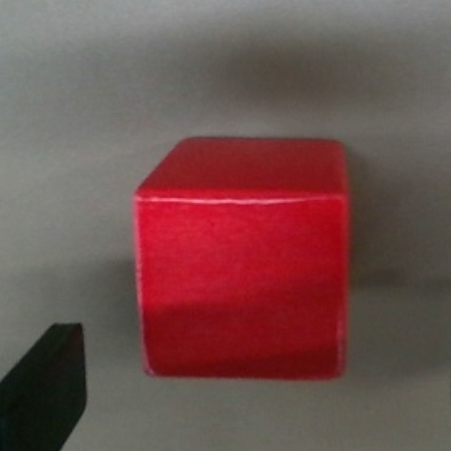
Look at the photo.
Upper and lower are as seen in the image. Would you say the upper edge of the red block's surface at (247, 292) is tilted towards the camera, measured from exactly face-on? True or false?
True.

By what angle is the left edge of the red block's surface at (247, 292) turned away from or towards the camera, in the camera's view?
Away from the camera by 7°.

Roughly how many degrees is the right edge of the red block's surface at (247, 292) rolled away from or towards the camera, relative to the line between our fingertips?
Towards the camera by 1°.

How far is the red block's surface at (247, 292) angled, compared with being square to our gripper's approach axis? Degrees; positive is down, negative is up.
6

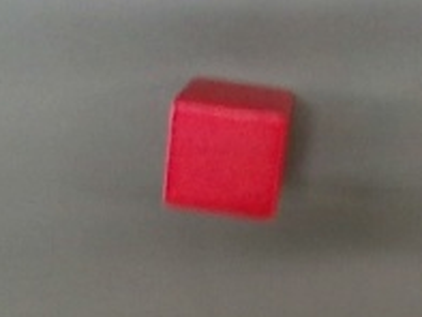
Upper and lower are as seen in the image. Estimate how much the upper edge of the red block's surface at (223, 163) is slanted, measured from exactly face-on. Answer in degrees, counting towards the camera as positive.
20

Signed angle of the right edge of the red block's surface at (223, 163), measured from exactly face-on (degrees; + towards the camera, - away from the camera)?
6

